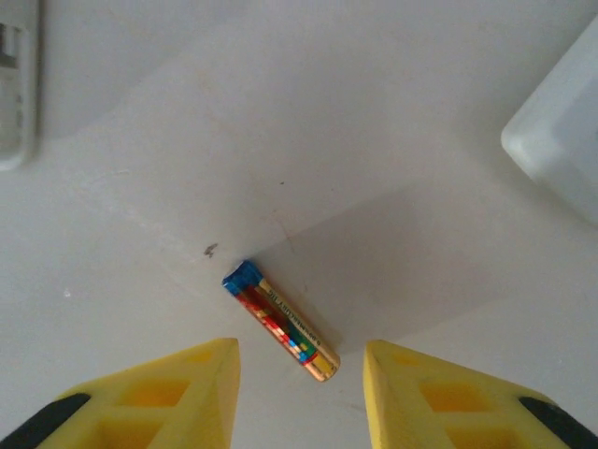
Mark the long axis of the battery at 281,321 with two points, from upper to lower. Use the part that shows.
233,270 and 332,375
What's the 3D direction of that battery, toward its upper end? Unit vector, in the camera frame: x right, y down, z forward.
x=-0.63, y=-0.74, z=-0.22
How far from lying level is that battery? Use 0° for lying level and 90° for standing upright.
1°
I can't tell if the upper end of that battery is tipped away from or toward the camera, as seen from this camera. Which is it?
toward the camera
